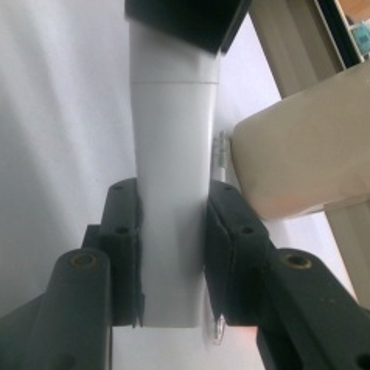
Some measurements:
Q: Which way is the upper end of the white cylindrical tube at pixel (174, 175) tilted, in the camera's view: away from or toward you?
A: Toward me
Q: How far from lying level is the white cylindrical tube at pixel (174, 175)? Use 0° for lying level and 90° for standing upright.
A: 28 degrees
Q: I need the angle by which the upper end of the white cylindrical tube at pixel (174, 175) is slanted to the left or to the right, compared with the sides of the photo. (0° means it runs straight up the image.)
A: 1 degree to the right
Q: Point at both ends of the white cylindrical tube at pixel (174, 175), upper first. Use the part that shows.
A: (175, 20) and (172, 326)
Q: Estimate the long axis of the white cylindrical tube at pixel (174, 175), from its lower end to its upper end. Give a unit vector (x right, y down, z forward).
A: (0.02, -0.96, -0.27)
